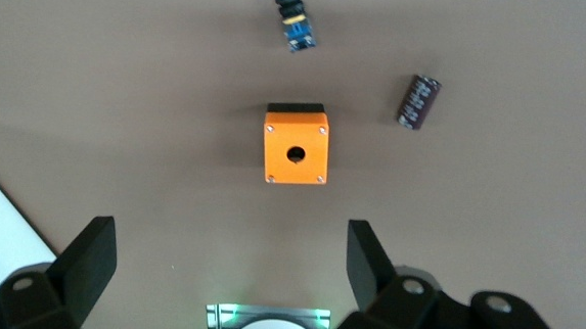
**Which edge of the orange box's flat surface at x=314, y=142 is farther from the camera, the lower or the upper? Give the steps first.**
Normal (right, down, forward): x=-0.01, y=0.50, z=-0.86
Result: lower

